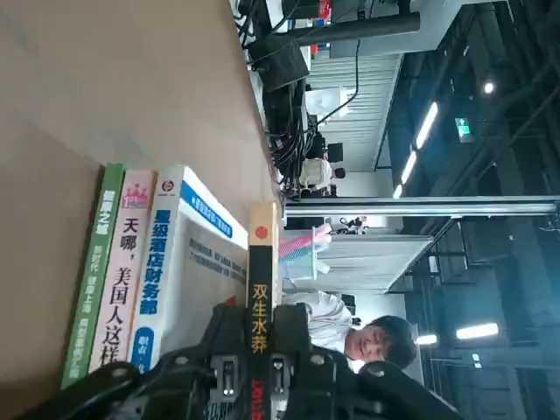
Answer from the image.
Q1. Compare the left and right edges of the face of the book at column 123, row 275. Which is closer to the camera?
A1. Right.

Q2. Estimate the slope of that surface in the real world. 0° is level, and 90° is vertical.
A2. 89 degrees.

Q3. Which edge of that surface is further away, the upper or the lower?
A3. Upper.

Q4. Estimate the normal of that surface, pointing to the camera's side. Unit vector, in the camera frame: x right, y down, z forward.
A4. [-0.11, -0.32, -0.94]

